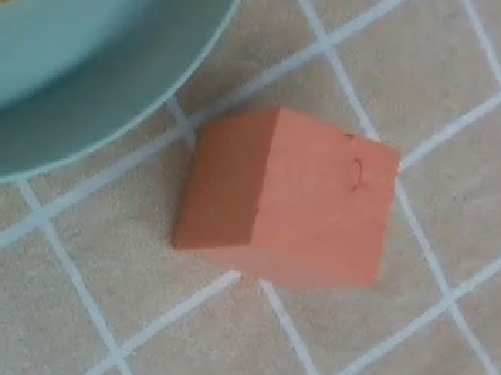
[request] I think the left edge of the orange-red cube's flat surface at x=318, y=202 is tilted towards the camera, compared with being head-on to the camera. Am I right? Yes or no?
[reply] Yes.
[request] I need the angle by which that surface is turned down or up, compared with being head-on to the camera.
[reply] 5 degrees up.
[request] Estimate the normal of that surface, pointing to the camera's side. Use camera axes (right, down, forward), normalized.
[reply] [0.55, -0.08, -0.83]
